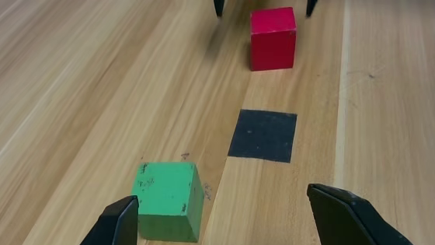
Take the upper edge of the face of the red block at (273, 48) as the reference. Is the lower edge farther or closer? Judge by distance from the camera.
farther

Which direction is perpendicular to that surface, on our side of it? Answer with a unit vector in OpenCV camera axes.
(-0.06, 0.68, -0.73)

